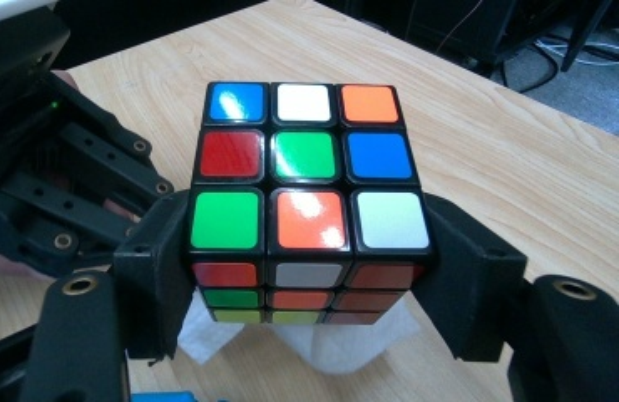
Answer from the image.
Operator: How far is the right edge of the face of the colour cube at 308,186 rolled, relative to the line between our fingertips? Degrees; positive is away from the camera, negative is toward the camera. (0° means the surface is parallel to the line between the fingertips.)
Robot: -1
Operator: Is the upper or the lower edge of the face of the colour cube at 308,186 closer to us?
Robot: the lower edge
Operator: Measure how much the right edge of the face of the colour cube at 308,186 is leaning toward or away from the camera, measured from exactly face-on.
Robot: away from the camera by 7°
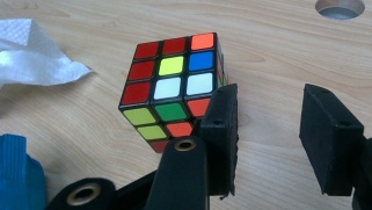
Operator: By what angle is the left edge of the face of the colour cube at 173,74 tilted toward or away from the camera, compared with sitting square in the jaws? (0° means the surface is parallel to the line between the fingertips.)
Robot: away from the camera by 8°
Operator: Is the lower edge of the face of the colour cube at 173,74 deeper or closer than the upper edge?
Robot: closer
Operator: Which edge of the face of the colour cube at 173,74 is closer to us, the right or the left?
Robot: the right edge
